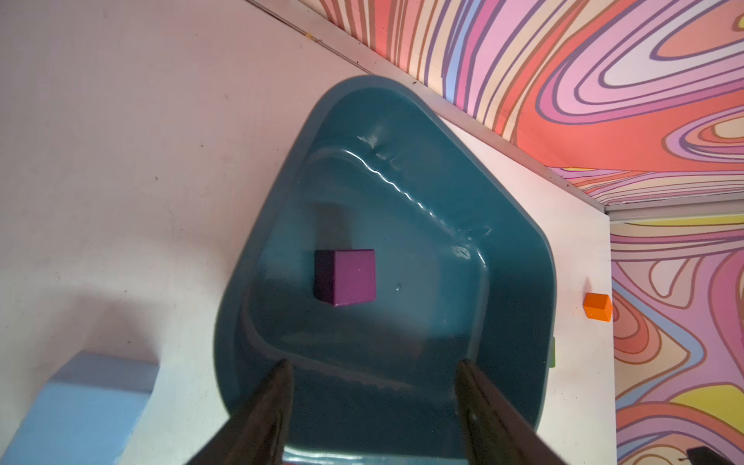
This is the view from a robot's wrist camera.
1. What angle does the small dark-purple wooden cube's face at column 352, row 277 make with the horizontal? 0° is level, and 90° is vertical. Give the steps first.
Normal (right, down, forward): (0.61, 0.00, -0.80)
Up: (0.56, -0.05, -0.82)
Result: 4°.
